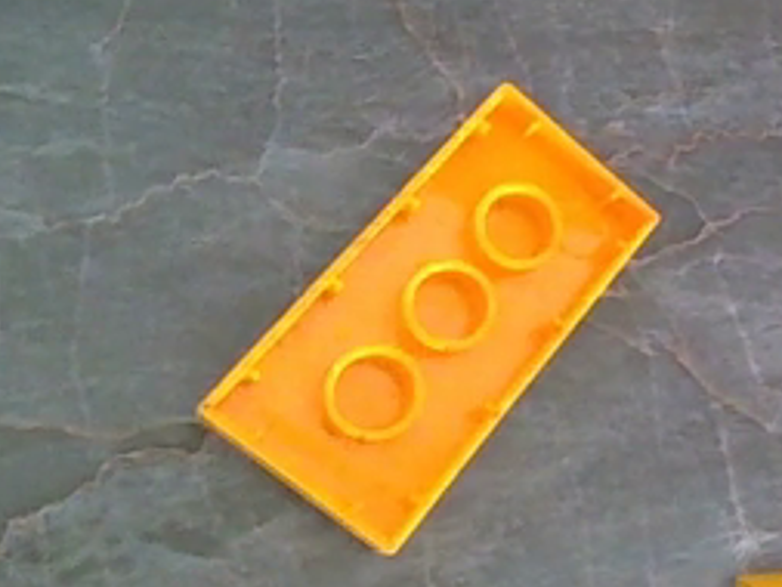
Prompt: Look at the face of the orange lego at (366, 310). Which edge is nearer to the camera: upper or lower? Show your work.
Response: Normal (right, down, forward): x=0.13, y=-0.18, z=-0.98
Result: The lower edge

